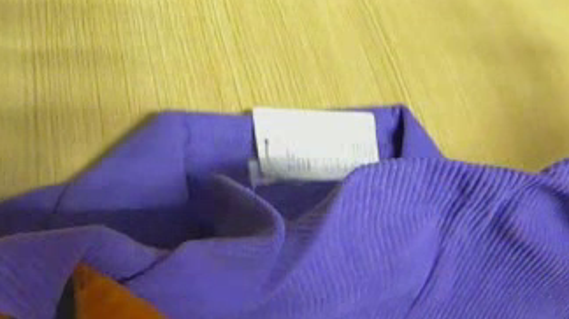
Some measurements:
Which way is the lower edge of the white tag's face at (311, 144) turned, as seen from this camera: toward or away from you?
toward

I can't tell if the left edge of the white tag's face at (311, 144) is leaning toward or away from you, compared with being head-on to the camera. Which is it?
toward

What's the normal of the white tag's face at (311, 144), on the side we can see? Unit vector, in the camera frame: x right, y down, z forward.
(0.39, -0.35, -0.85)

